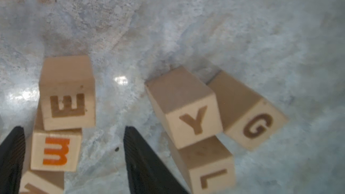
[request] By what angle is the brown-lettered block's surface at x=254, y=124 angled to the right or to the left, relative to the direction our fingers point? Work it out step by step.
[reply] Normal (right, down, forward): (0.45, 0.58, -0.68)
Fingers: (-0.36, -0.68, 0.64)
Result: 4 degrees right
